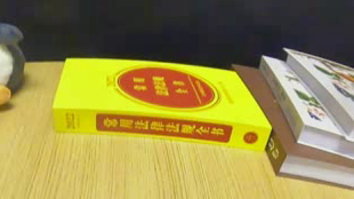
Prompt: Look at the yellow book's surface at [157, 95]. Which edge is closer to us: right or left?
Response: left

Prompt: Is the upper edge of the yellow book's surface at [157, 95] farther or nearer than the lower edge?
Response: farther

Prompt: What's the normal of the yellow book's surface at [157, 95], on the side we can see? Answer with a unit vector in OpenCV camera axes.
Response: [0.13, -0.87, -0.47]

